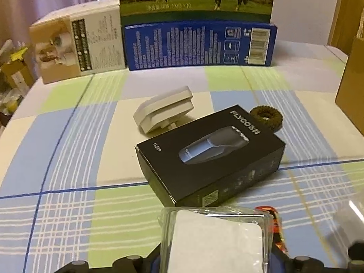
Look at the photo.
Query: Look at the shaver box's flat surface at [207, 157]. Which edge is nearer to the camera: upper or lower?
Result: the lower edge
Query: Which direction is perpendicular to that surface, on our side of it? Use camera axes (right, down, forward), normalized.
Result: (-0.04, -0.73, -0.68)
